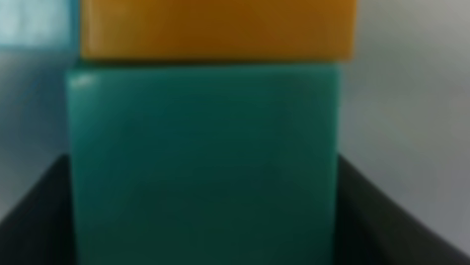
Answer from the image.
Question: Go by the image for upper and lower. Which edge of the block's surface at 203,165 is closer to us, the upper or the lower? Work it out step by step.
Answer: Normal (right, down, forward): [0.16, 0.37, -0.92]
Result: upper

